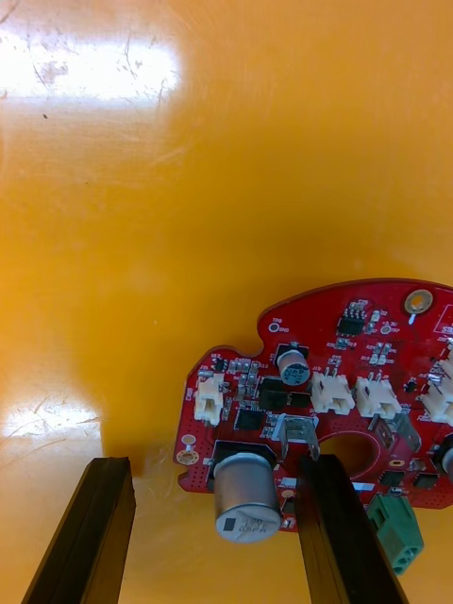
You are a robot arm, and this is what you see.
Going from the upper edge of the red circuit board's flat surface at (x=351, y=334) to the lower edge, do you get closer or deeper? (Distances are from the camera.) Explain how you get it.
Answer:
Normal (right, down, forward): (0.06, 0.47, -0.88)
Result: deeper
